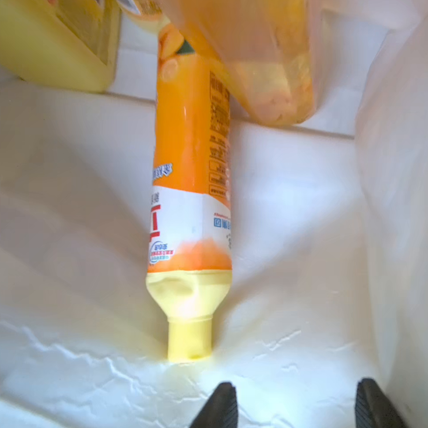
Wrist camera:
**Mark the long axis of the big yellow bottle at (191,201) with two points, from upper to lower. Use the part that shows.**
(196,30) and (186,361)

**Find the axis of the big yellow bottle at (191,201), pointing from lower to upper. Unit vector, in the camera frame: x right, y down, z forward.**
x=0.03, y=-0.99, z=0.11

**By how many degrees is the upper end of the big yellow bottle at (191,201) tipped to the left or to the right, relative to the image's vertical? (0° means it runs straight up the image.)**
to the right by 2°

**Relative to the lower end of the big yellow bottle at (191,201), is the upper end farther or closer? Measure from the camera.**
farther

